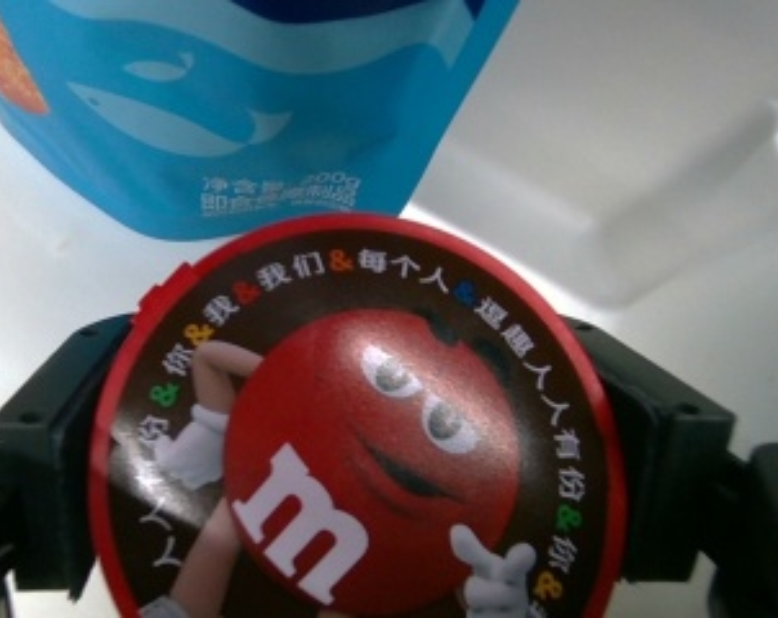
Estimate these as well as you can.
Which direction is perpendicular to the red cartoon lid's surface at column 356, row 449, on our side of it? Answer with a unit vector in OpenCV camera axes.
(0.19, -0.21, -0.96)
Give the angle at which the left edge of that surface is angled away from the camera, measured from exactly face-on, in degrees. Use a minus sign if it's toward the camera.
-8
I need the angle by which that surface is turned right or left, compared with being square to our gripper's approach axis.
0°
